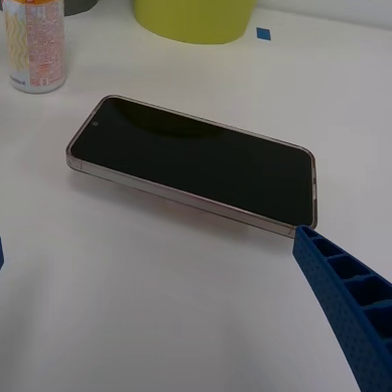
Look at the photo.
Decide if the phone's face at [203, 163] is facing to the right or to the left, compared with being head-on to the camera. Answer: To the right.
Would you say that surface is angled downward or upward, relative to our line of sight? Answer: Upward.
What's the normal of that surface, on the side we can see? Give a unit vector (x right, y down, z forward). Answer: [0.20, -0.66, -0.73]
